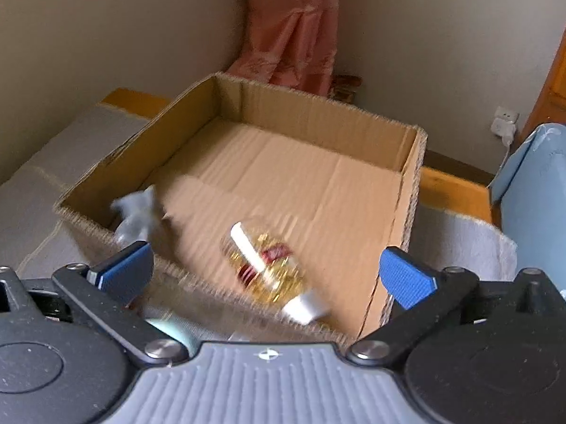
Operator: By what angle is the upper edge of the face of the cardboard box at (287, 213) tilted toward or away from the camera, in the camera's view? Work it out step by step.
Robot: Normal (right, down, forward): [0.09, -0.66, -0.75]
Result: away from the camera by 41 degrees
